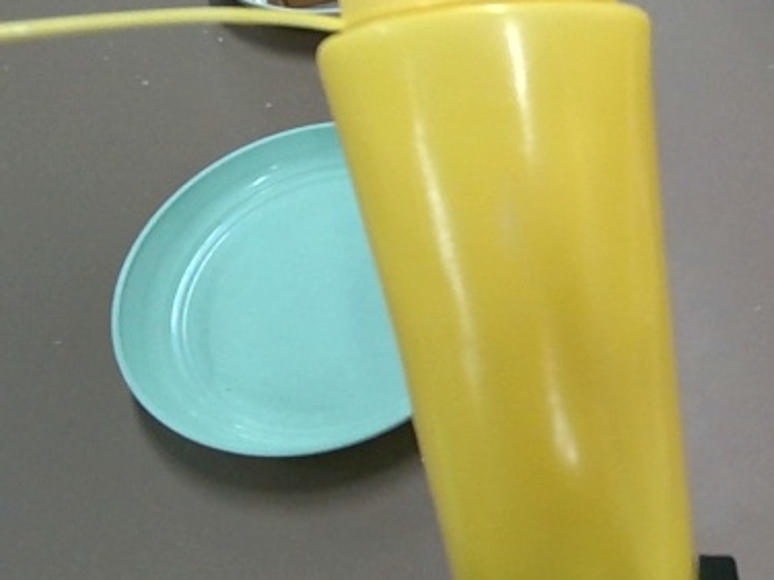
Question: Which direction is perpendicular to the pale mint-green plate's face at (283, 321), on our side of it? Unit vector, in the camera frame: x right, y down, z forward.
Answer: (-0.27, -0.53, -0.81)

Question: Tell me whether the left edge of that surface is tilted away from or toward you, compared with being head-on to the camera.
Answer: Away

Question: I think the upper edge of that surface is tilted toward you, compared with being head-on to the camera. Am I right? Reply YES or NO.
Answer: NO

